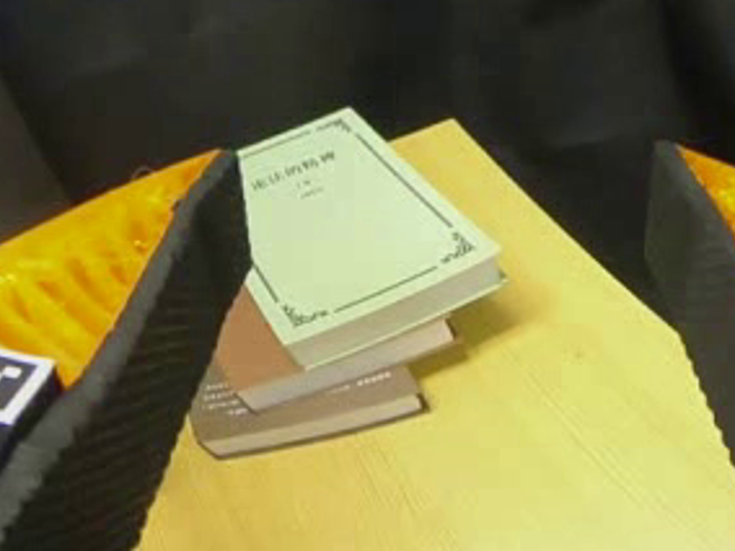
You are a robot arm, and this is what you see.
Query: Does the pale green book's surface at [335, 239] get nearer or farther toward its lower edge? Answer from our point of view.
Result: nearer
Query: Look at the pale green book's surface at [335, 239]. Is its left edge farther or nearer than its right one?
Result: farther
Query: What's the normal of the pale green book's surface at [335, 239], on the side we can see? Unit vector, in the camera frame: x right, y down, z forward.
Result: [-0.30, -0.58, -0.76]
